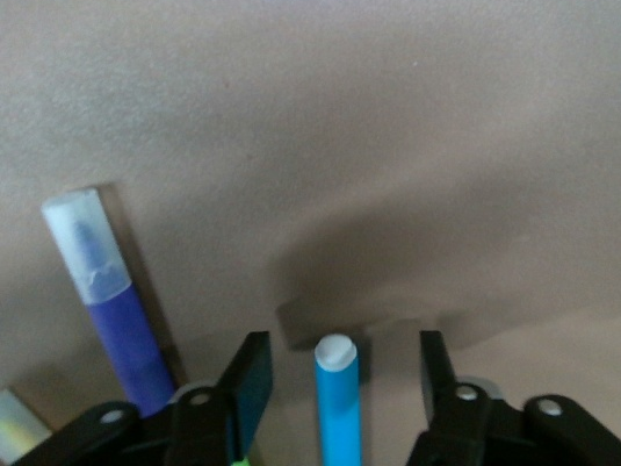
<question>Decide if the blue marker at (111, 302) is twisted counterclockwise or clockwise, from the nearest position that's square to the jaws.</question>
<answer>CCW</answer>
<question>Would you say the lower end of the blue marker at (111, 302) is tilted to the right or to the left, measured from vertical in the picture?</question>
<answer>right</answer>
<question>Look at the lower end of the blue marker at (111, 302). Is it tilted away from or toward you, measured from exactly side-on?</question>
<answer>away</answer>
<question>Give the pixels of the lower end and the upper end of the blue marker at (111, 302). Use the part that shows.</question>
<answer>(157, 411) and (66, 194)</answer>
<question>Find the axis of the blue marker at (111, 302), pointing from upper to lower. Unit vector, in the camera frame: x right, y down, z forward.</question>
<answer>x=0.23, y=0.90, z=0.36</answer>
